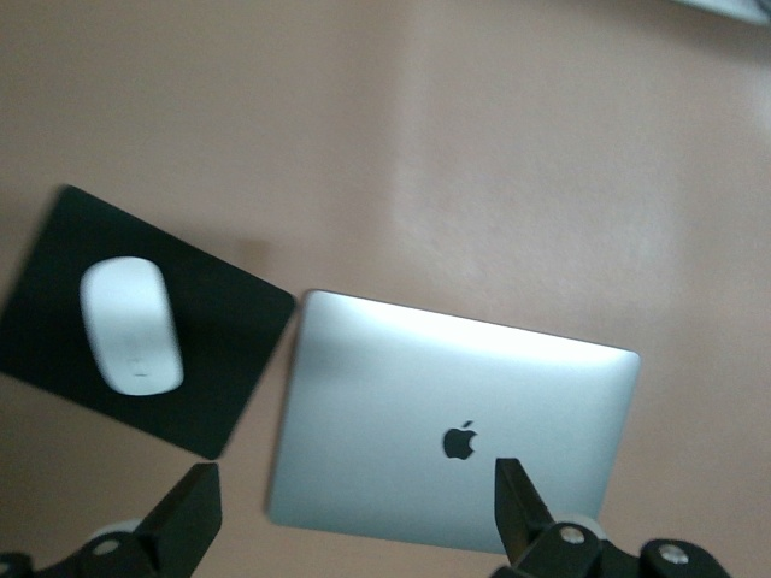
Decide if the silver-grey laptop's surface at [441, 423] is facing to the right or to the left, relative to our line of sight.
To the right.

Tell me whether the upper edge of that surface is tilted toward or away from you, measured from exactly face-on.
Toward me.

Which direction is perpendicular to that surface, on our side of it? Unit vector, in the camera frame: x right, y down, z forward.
(0.09, 0.12, -0.99)

